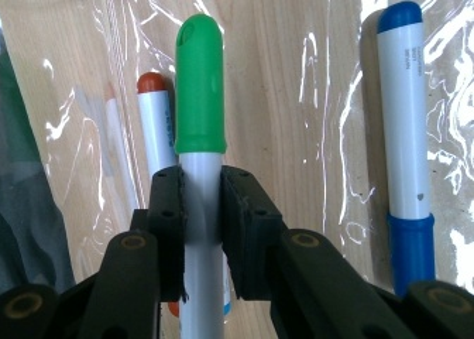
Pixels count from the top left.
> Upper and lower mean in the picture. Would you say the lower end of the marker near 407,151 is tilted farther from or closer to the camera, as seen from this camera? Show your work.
Ends: lower 415,298; upper 399,2
Axis, upper to lower (right, down, forward): (0.14, 0.97, 0.20)
Result: farther from the camera
